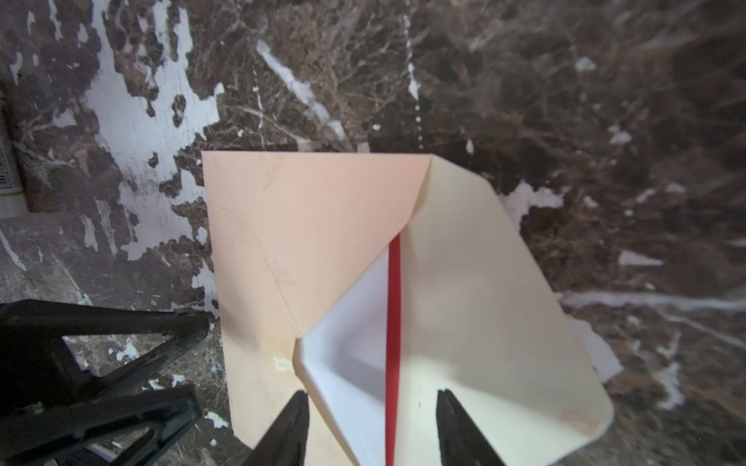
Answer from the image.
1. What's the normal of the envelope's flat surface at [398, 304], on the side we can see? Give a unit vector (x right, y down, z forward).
x=-0.33, y=0.21, z=-0.92
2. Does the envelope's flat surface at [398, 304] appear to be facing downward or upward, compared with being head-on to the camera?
down
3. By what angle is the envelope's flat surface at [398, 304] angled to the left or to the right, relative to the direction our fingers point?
21 deg left
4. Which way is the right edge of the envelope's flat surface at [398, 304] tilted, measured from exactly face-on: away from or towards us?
towards
